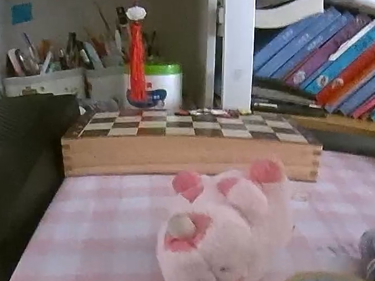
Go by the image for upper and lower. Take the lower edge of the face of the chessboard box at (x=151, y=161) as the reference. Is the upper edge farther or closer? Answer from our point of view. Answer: Closer.
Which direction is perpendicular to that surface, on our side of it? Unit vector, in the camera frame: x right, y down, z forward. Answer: [0.02, 0.14, -0.99]
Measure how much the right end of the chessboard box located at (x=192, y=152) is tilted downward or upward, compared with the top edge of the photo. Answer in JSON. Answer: {"direction": "up", "degrees": 1}
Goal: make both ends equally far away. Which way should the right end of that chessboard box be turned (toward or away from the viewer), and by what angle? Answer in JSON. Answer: {"turn": "toward", "degrees": 3}
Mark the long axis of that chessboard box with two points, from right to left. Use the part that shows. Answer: (x=321, y=157) and (x=62, y=160)
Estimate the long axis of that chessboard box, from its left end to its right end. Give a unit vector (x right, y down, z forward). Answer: [1.00, -0.02, 0.04]
